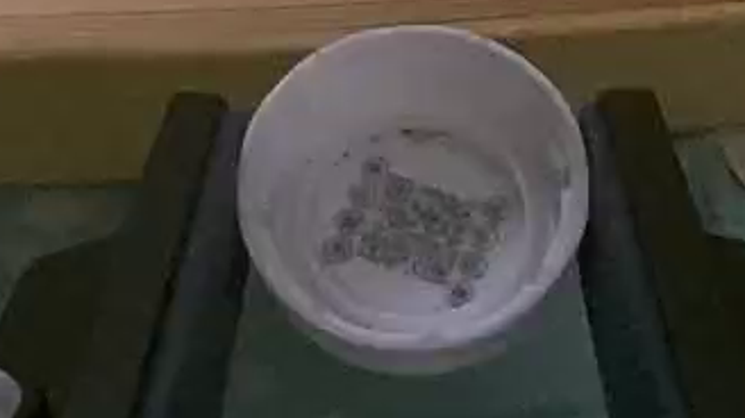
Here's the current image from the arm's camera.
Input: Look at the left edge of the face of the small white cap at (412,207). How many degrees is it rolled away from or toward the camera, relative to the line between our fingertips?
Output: 1° toward
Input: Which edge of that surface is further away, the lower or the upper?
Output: upper
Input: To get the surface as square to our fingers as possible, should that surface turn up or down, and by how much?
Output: turn it 44° down
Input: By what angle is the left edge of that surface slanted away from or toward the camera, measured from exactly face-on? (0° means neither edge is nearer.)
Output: 1° toward
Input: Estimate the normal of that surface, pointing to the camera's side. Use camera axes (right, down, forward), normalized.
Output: x=0.00, y=-0.19, z=-0.98
